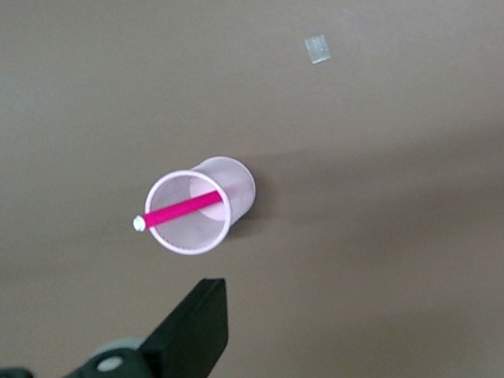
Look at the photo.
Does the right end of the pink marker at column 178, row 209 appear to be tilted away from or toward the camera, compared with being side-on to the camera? away from the camera
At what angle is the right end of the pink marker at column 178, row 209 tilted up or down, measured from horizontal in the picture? 20 degrees up
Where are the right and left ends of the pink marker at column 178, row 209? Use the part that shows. column 220, row 194 and column 133, row 226
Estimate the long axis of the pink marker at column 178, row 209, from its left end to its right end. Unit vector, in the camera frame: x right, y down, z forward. [0.84, -0.31, 0.45]
